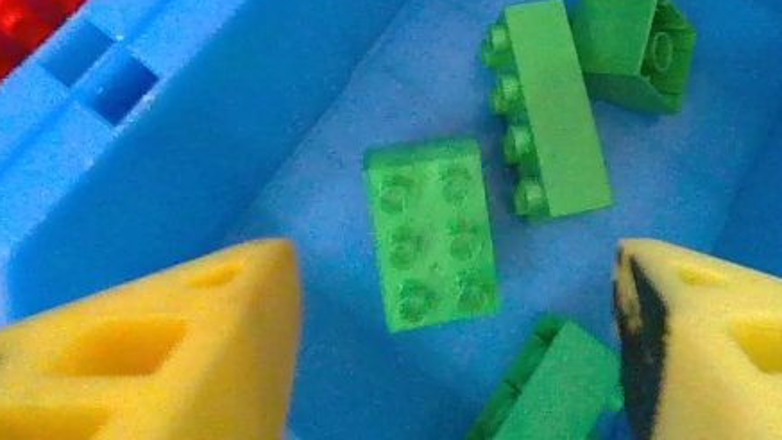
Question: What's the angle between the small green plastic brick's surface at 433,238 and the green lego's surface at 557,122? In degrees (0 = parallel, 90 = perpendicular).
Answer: 8°

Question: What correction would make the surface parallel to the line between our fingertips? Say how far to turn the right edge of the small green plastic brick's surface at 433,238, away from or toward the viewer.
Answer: turn it toward the viewer by 14°

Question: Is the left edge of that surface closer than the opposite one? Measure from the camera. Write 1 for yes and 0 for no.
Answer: 1

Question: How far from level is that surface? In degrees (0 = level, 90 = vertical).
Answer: 9°

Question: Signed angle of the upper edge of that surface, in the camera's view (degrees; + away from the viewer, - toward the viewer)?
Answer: -1

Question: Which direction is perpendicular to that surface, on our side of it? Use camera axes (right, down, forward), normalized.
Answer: (0.15, 0.00, -0.99)

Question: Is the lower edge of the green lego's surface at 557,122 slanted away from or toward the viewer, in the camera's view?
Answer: toward

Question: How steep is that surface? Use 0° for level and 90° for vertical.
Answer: 2°

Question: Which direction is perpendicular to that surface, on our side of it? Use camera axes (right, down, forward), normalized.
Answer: (0.04, -0.07, -1.00)

